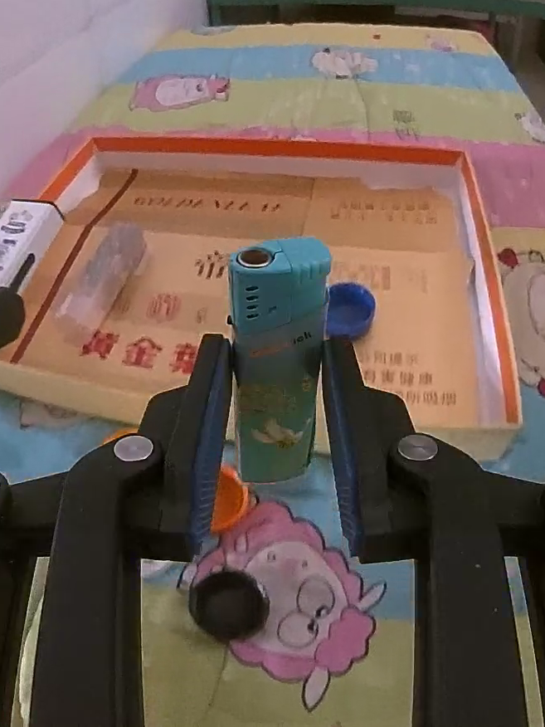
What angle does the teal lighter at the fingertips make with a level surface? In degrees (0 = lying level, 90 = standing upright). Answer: 74 degrees
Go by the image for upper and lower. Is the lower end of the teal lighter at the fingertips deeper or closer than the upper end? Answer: deeper
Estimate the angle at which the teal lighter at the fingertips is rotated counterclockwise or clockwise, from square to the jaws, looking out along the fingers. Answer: 0 degrees
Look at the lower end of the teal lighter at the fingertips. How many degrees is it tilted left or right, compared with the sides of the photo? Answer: left by 1 degree
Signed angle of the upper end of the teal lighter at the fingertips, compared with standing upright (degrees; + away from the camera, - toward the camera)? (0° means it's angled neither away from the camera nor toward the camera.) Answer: 16
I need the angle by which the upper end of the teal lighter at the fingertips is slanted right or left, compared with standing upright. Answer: right by 4 degrees
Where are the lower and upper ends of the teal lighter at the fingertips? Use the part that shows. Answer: 275,483 and 277,236
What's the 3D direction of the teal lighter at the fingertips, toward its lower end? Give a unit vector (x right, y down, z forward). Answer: (0.00, 0.80, 0.60)
